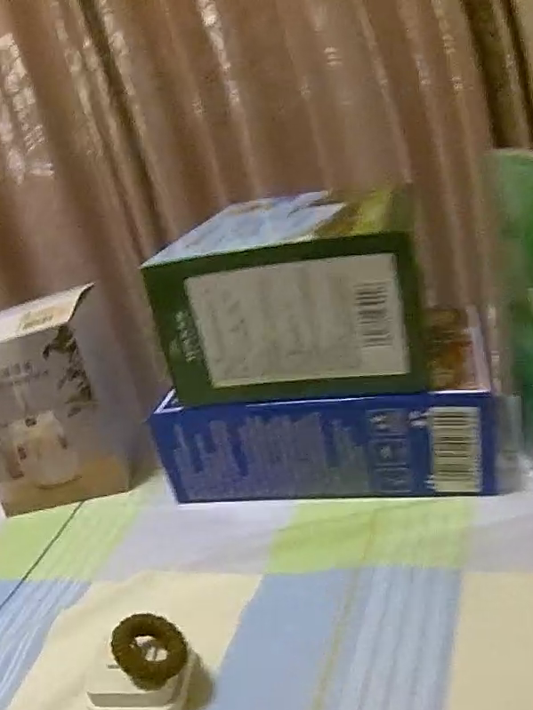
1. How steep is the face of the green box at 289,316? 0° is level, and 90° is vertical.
90 degrees
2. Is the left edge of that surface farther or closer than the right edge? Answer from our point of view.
farther
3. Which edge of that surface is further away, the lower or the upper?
lower
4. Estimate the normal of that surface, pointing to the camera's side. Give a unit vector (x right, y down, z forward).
(-0.21, 0.39, -0.90)
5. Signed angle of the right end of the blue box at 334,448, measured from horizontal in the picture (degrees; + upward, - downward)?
2
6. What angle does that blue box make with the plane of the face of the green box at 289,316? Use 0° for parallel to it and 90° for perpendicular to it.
0 degrees
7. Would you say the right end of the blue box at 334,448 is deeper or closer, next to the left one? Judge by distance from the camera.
closer
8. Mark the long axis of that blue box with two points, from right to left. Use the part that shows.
517,448 and 151,457
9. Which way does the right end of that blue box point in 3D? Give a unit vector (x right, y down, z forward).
(0.96, -0.09, -0.26)
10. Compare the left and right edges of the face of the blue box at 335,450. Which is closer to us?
right
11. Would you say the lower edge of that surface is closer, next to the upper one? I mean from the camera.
no
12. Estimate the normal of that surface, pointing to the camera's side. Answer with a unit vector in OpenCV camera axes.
(-0.21, 0.35, -0.91)
